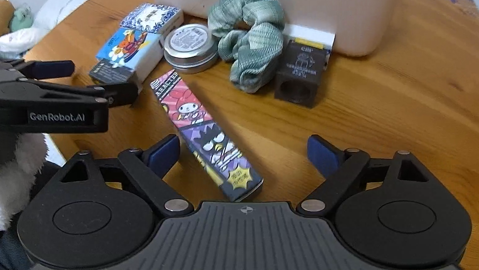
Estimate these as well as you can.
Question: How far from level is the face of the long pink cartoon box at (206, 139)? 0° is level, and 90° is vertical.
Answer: 0°

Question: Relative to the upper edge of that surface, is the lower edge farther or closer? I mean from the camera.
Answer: Closer

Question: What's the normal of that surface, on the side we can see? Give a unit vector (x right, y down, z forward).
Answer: [-0.07, -0.44, -0.89]

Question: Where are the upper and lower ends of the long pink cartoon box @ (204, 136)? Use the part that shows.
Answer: (161, 74) and (250, 195)

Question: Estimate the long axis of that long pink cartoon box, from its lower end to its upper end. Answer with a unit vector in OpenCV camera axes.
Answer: [-0.59, -0.70, 0.40]

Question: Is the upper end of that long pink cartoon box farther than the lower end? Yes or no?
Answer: Yes

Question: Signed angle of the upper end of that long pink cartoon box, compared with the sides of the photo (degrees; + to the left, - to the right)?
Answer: 36

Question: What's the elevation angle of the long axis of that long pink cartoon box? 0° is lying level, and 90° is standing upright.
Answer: 0°

